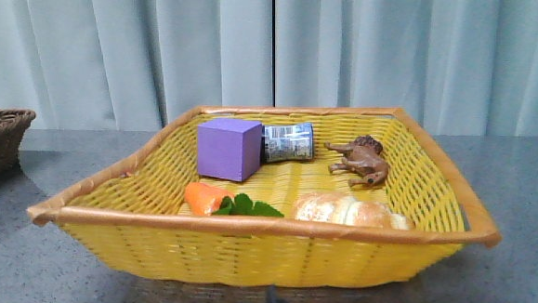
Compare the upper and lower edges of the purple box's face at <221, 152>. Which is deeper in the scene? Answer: The lower edge
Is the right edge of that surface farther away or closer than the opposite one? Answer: Closer
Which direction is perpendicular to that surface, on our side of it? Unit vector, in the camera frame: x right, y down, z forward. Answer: (-0.36, 0.25, -0.90)
